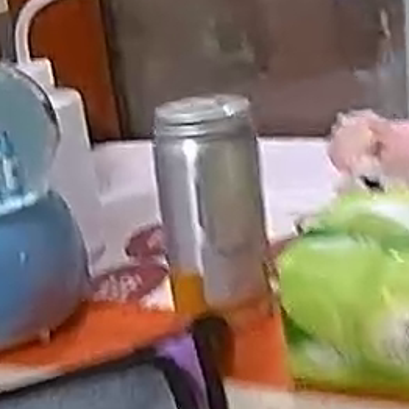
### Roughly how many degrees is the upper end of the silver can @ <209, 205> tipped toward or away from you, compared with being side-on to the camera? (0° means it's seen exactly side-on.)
toward me by 12 degrees

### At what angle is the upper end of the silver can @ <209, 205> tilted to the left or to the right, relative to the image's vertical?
to the left by 9 degrees

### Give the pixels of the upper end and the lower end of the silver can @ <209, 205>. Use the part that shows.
<194, 97> and <226, 313>

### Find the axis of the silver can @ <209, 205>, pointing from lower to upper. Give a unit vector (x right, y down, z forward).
x=-0.16, y=-0.97, z=-0.20

